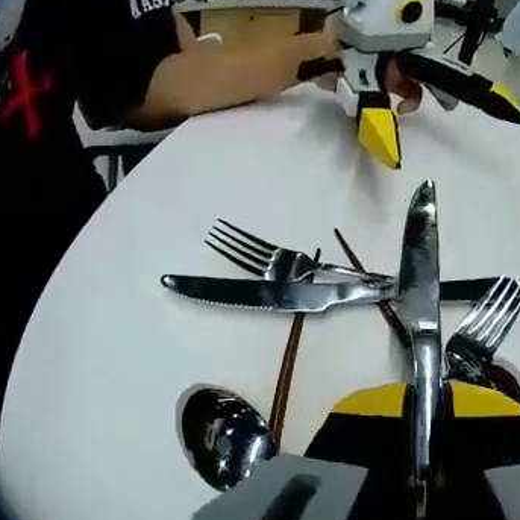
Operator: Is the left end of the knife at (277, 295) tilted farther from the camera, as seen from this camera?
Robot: Yes.
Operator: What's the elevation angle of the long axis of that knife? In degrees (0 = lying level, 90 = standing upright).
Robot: 0°.
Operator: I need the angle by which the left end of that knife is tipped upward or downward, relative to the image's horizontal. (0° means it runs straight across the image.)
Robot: 2° upward.
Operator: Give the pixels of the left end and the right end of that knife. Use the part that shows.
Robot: (161, 288) and (396, 295)
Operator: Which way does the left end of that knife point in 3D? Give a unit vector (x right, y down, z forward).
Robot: x=-0.97, y=-0.02, z=0.26
